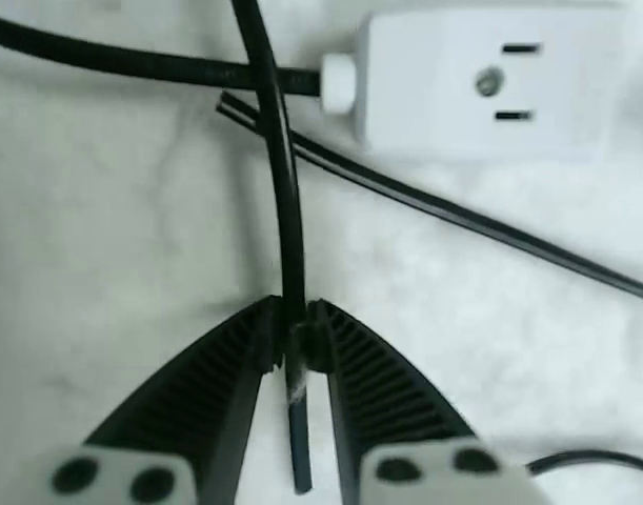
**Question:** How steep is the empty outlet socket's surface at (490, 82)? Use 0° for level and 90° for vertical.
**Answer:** 3 deg

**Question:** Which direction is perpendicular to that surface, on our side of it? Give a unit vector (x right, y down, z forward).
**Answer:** [-0.02, 0.30, -0.95]

